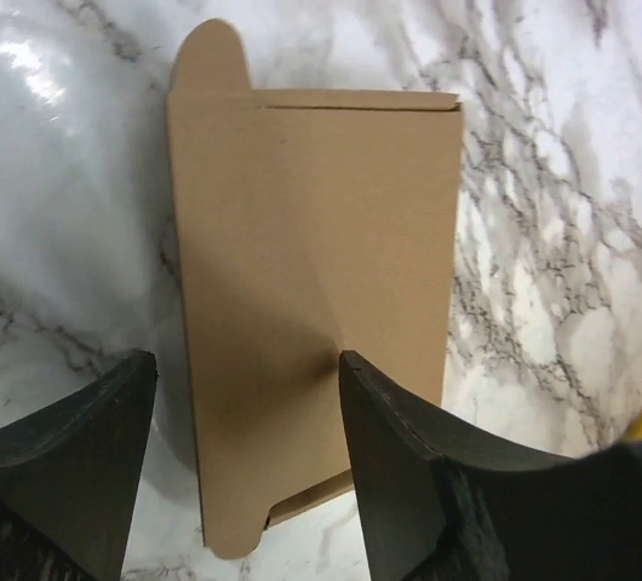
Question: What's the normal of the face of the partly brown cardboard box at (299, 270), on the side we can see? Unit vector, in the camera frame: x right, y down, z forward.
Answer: (0.59, 0.25, -0.77)

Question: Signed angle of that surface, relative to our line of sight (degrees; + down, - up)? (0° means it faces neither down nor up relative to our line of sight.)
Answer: 15

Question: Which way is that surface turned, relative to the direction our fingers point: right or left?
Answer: Right.

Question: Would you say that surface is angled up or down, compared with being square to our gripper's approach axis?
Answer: Up.

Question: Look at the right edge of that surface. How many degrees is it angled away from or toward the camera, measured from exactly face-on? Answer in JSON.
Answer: {"direction": "away", "degrees": 34}

